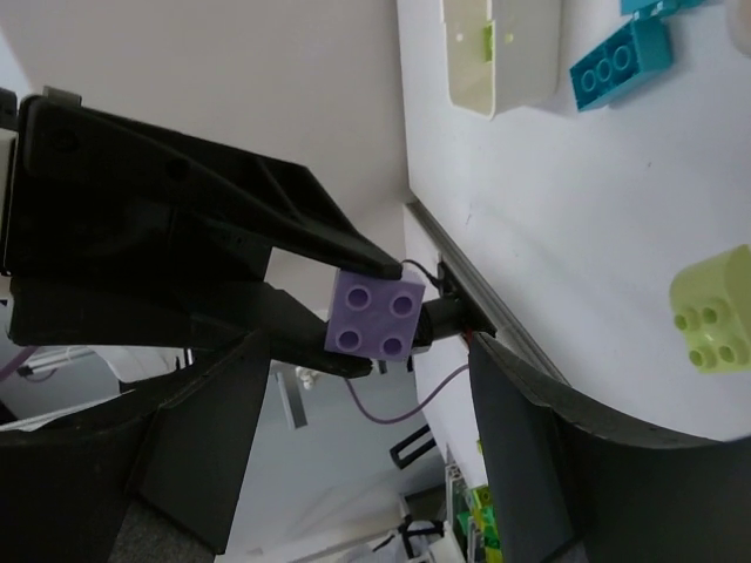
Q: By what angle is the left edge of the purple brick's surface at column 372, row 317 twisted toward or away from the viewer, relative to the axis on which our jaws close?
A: Toward by 3 degrees
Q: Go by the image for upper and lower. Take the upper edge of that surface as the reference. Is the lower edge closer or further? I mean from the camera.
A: Further
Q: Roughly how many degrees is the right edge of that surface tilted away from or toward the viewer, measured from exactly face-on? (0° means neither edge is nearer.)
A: Away by 1 degree
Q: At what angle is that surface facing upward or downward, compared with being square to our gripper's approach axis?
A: Up by 37 degrees
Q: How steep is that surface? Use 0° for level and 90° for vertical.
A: 80 degrees
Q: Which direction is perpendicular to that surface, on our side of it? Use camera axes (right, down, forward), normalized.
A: x=0.03, y=0.23, z=-0.97
